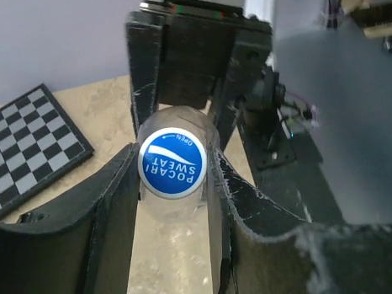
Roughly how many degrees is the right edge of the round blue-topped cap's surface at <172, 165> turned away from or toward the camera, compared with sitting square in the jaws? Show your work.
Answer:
Normal (right, down, forward): [0.05, 0.07, -1.00]
Line between the fingertips: [1.00, 0.00, 0.03]
Result: 1 degree away from the camera.
